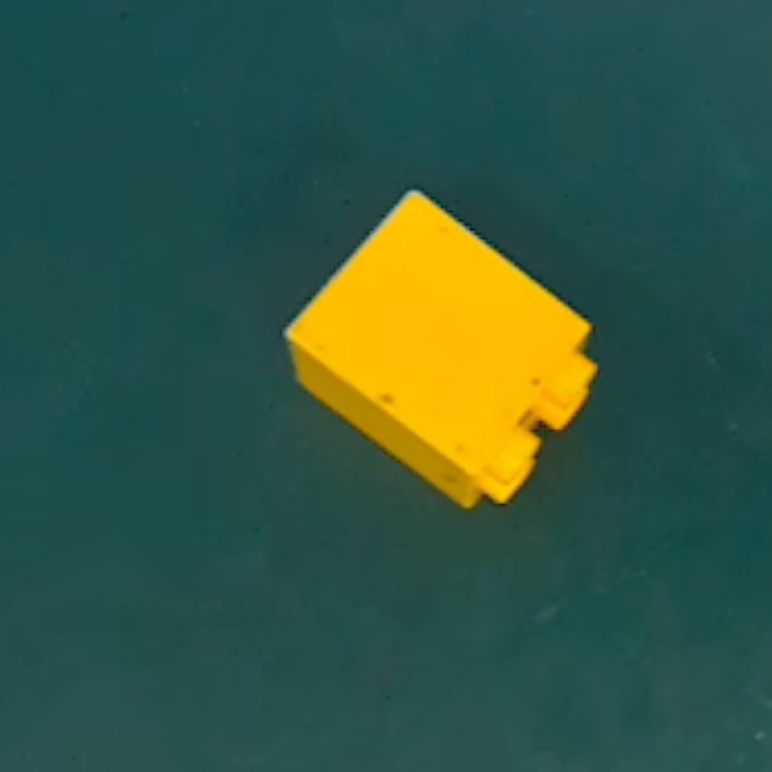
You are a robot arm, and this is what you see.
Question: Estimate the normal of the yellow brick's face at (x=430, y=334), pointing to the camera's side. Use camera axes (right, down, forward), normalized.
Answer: (-0.03, -0.17, -0.99)

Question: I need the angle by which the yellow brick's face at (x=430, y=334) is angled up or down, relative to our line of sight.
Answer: 11° up

